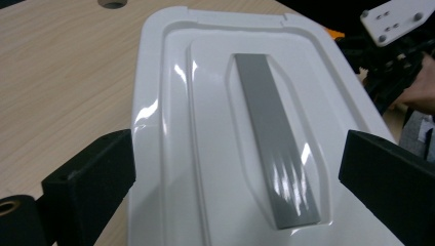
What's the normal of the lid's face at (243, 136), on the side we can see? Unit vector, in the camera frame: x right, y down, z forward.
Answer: (0.12, -0.49, -0.87)
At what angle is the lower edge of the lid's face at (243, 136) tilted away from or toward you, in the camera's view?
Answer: toward by 26 degrees
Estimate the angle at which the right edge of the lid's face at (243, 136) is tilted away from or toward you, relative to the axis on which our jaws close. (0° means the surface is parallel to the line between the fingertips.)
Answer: away by 7 degrees
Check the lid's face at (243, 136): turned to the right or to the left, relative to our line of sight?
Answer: right
